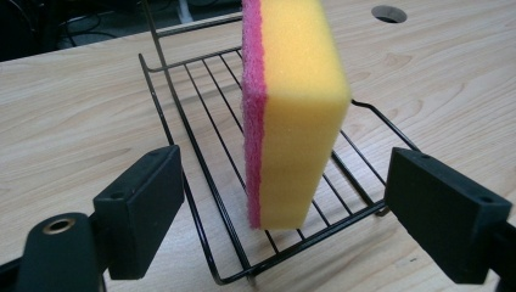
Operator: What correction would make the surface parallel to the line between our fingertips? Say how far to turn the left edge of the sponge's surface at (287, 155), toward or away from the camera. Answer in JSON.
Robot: {"turn": "toward", "degrees": 1}
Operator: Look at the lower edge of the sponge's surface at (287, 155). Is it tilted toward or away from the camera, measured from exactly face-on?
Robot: Away.
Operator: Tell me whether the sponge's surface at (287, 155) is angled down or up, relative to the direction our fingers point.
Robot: Down.
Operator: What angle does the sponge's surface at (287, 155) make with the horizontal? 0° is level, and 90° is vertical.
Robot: 88 degrees.
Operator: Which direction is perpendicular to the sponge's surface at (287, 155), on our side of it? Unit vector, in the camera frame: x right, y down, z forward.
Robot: [-0.03, 0.80, -0.60]
